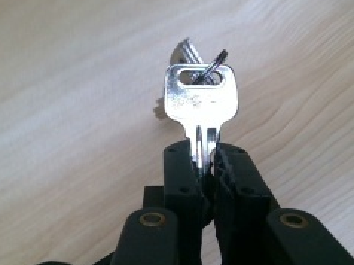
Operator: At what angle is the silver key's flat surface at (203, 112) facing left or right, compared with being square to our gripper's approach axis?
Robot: right by 1°
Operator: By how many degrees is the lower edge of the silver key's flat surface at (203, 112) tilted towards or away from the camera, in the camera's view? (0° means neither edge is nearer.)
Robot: towards by 12°
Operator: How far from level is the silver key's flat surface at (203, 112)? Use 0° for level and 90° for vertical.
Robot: 7°
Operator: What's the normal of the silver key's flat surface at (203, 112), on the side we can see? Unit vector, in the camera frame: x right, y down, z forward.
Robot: x=0.03, y=-0.15, z=-0.99
